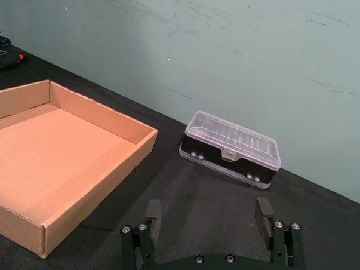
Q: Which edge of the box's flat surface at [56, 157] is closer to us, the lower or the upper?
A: Lower.
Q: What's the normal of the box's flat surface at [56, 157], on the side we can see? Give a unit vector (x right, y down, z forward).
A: (0.29, -0.82, -0.49)
